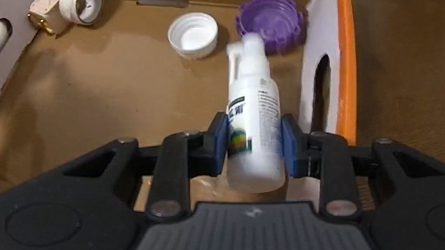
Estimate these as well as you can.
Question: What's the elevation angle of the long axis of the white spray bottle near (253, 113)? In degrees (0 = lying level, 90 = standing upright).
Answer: 8°.

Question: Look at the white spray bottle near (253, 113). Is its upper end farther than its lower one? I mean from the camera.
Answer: Yes.

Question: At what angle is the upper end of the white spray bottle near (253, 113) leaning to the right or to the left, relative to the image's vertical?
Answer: 5° left.

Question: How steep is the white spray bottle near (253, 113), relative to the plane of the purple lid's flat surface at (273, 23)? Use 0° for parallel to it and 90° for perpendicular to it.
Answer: 15°.

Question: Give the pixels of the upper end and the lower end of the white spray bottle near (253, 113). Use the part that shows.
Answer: (246, 33) and (259, 193)

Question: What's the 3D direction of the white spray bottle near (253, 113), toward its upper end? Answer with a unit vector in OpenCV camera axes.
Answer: (0.00, -0.86, 0.52)

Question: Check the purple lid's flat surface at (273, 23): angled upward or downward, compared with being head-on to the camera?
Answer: Up.

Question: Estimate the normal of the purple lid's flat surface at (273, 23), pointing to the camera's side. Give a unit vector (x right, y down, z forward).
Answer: (-0.16, -0.27, -0.95)

